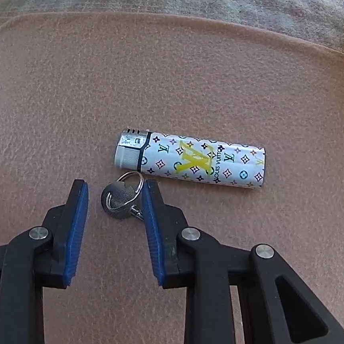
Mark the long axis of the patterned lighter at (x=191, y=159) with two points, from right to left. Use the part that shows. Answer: (x=265, y=169) and (x=116, y=147)
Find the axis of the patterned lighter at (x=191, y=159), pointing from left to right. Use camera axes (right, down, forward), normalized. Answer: [0.99, 0.16, -0.03]
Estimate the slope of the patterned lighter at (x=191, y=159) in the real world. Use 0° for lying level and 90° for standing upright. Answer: 0 degrees
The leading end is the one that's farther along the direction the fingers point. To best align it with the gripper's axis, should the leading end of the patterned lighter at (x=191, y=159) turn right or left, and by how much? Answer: Turn it 72 degrees right
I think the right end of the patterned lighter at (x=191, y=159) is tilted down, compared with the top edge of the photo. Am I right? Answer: Yes
